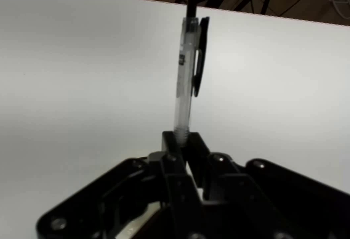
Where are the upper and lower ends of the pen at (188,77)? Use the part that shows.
(198,0) and (178,146)

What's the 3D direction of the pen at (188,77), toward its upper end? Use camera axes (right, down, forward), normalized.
[0.11, -0.94, -0.33]

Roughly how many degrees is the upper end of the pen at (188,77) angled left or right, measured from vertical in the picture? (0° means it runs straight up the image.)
8° right

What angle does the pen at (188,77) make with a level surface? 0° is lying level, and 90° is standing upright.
27°

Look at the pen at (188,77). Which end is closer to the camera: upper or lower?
The upper end

